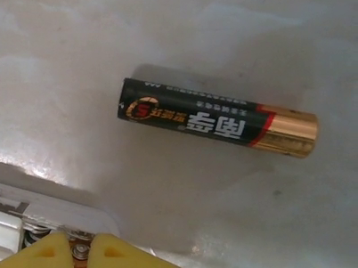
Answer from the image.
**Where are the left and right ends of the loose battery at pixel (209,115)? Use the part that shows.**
(120,96) and (317,139)

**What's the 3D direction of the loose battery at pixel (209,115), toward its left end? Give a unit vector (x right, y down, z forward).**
(-0.97, -0.23, -0.09)

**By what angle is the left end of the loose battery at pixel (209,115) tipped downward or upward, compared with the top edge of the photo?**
Up by 12°

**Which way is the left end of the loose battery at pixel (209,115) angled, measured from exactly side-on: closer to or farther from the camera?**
Closer

